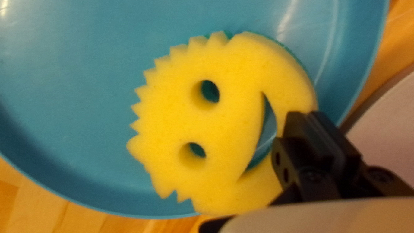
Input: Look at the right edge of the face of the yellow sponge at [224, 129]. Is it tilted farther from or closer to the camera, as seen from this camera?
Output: closer
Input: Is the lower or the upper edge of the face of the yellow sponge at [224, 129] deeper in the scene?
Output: lower
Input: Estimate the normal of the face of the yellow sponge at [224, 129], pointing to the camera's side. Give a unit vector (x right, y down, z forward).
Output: [-0.27, 0.21, -0.94]
